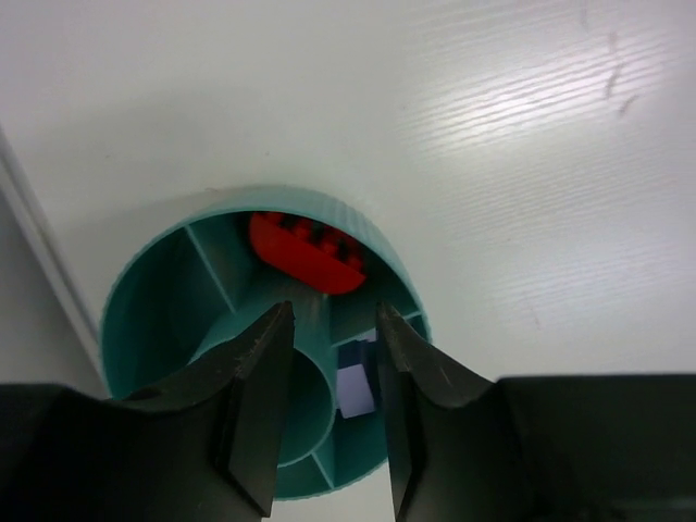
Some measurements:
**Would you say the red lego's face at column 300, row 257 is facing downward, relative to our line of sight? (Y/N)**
Y

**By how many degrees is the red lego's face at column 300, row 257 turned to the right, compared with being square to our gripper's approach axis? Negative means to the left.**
1

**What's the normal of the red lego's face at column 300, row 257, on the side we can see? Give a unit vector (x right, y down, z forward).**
x=0.00, y=0.26, z=-0.96

